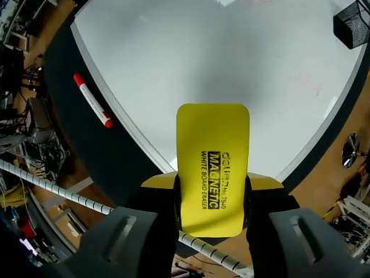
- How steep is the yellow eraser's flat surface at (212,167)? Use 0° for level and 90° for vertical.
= 6 degrees
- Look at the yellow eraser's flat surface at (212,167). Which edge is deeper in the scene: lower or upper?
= lower
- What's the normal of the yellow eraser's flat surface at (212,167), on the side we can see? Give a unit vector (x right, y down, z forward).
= (-0.18, 0.09, -0.98)
